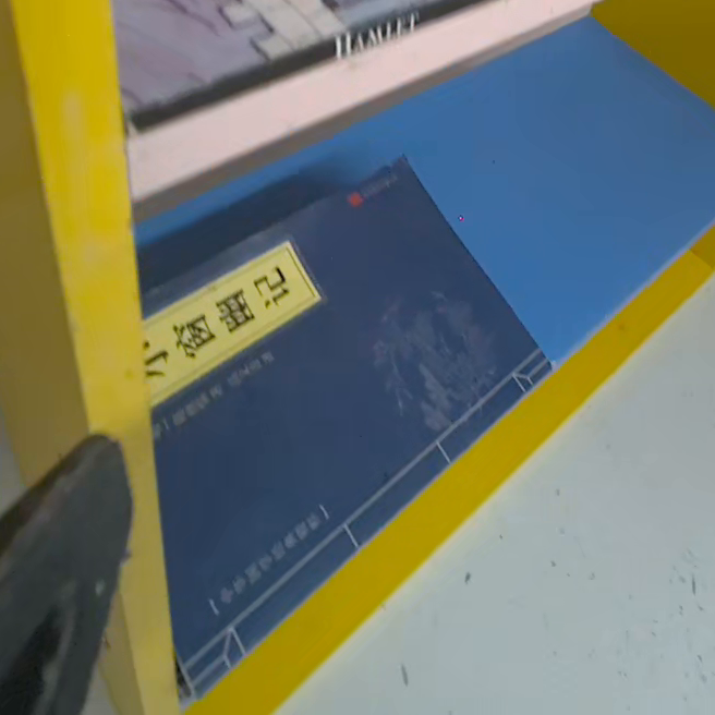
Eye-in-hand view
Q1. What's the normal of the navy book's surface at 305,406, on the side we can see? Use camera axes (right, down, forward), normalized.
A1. x=0.24, y=-0.33, z=-0.91

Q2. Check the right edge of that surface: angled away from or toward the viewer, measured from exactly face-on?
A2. away

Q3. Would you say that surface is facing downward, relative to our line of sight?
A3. no

